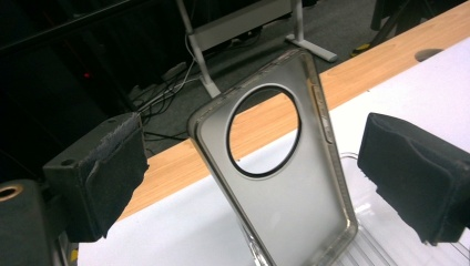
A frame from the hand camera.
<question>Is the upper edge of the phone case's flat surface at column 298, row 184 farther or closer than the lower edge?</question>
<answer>closer</answer>
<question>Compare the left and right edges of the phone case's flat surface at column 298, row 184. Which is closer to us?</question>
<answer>left</answer>
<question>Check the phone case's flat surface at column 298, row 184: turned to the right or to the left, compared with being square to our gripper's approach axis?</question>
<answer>right</answer>
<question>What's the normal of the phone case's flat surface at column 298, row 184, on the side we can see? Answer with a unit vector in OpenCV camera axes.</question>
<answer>x=0.51, y=0.26, z=-0.82</answer>
